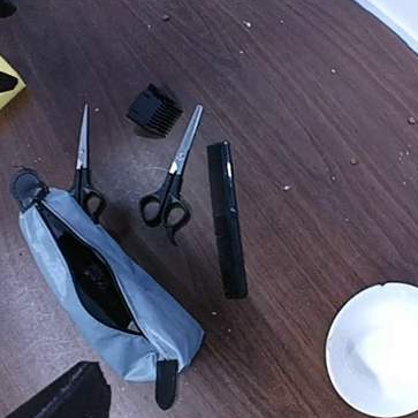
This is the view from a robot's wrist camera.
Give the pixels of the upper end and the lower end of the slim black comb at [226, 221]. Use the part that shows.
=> [216, 142] and [237, 299]
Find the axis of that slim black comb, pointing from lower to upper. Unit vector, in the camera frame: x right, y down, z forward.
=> [-0.11, -0.93, 0.35]
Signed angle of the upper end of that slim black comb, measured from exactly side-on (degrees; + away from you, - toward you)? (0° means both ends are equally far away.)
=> 20
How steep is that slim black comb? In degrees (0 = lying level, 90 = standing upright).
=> 0 degrees
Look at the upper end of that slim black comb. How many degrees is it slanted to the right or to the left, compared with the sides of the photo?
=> Left by 8 degrees
